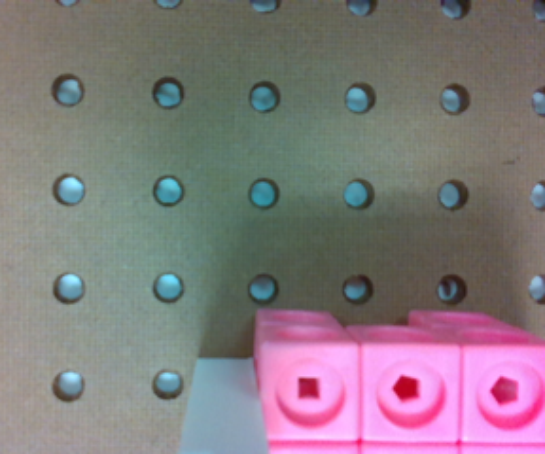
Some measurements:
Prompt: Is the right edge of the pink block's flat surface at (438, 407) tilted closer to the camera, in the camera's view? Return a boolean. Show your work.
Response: Normal (right, down, forward): [0.07, -0.07, -0.99]
Result: False

